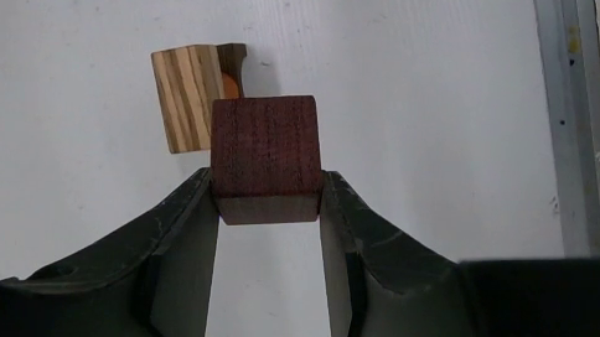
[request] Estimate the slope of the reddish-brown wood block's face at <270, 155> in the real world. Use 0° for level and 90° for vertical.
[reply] 33 degrees
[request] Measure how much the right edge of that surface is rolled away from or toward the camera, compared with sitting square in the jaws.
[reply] 0 degrees
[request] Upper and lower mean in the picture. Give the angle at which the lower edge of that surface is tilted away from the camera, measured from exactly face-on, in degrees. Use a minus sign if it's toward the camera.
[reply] -19
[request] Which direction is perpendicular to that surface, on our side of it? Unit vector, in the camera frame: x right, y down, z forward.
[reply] [0.02, -0.29, -0.96]
